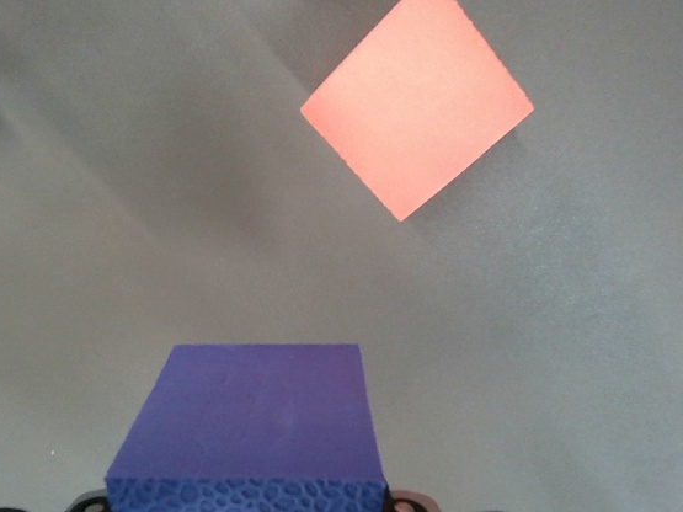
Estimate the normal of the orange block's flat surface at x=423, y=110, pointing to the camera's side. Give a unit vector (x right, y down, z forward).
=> (-0.04, 0.40, -0.91)
